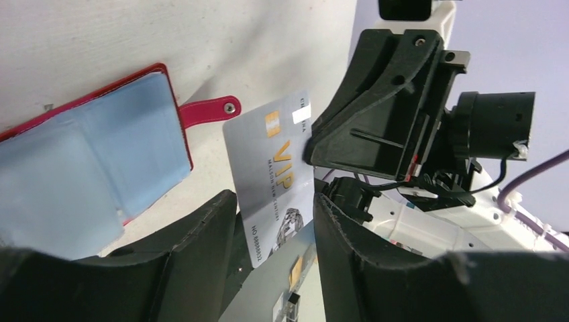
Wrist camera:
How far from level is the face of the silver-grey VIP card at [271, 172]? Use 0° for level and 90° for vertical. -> 23 deg
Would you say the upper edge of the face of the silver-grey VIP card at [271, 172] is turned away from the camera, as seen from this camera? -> no
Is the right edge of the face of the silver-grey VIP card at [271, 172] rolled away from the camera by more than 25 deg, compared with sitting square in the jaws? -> yes
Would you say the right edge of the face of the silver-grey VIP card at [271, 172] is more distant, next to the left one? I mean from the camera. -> yes
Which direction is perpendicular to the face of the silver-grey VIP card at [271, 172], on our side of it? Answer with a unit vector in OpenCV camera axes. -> x=0.64, y=0.34, z=-0.69
